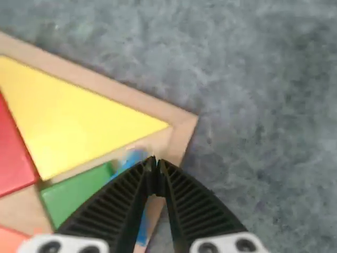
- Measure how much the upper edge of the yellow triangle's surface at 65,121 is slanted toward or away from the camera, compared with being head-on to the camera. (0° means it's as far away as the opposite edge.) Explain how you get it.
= Normal (right, down, forward): (0.07, 0.03, -1.00)
Result: Toward the camera by 1°.
